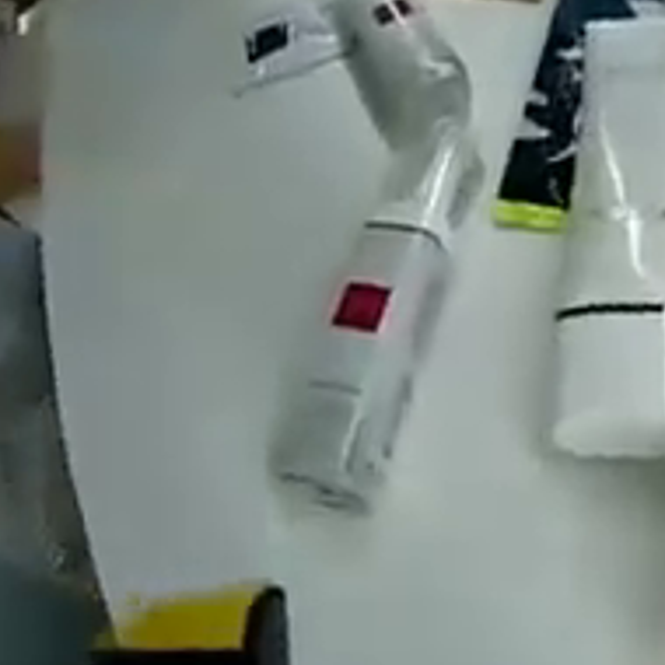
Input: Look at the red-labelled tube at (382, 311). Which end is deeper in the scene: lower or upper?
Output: upper
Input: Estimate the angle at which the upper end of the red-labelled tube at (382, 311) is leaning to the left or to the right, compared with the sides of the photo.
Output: right by 21°
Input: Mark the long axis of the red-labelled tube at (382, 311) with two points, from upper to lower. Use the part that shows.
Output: (459, 127) and (318, 499)
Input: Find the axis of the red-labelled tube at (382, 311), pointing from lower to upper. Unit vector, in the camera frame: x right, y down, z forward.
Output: x=0.36, y=-0.84, z=0.40
